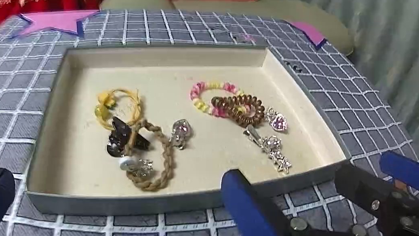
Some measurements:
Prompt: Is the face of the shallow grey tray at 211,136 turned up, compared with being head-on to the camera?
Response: yep

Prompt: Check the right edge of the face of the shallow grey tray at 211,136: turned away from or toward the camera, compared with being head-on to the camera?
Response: away

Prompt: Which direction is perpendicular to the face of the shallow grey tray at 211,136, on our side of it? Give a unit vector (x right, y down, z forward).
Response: x=0.21, y=-0.72, z=-0.66

